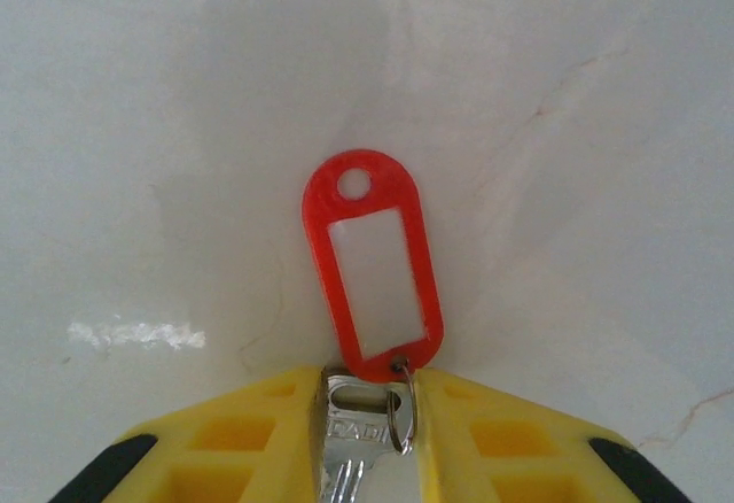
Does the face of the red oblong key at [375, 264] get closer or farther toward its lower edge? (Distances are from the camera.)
farther
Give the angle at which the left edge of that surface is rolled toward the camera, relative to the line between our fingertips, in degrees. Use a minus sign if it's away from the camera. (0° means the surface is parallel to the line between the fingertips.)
8
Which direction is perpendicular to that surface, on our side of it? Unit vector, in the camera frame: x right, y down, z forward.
(0.13, 0.40, -0.91)
